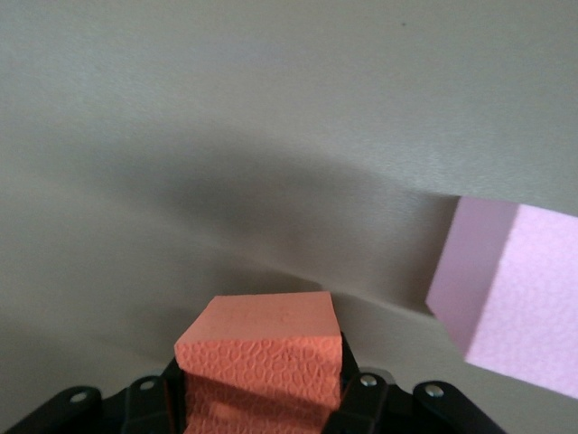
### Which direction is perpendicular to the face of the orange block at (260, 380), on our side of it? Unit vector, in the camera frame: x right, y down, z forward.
x=-0.05, y=0.10, z=-0.99

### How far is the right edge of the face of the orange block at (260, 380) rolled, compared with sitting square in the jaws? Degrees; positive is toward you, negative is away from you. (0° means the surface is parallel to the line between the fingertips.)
3

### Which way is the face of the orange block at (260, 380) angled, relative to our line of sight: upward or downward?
downward

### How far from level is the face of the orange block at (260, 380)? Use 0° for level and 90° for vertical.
4°

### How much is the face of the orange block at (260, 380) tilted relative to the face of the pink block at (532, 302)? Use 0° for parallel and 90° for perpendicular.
6°

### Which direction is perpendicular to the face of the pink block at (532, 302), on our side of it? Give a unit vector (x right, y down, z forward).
x=-0.15, y=0.07, z=-0.99

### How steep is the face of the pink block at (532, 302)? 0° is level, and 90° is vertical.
2°

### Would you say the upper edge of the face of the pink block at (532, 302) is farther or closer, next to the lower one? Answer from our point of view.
closer

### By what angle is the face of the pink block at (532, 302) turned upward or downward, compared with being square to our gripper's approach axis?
2° upward

